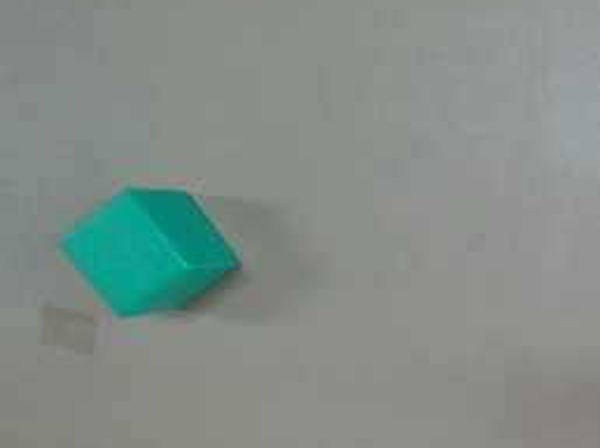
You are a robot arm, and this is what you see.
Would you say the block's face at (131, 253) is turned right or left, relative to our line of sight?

left

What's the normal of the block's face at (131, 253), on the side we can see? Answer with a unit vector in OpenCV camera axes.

[-0.42, 0.06, -0.90]

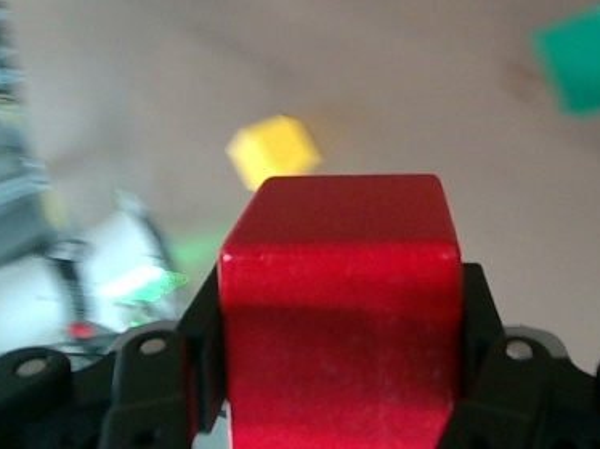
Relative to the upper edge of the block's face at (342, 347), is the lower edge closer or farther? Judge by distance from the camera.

farther

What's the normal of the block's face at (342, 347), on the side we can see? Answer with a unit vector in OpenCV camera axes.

[-0.13, 0.33, -0.94]

